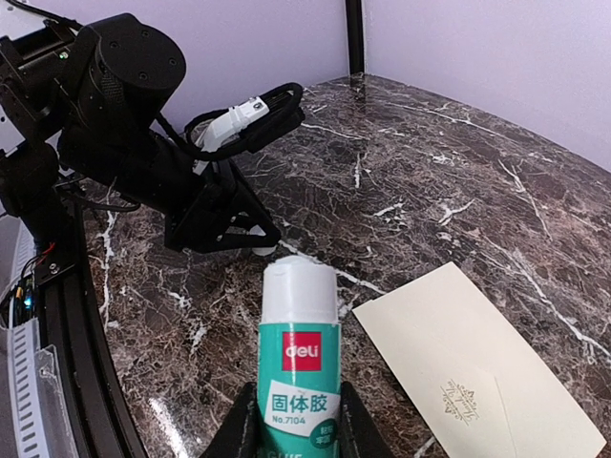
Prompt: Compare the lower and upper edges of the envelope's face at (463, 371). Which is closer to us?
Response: lower

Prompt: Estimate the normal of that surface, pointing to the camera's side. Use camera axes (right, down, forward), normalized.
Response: (-0.08, -0.74, -0.67)

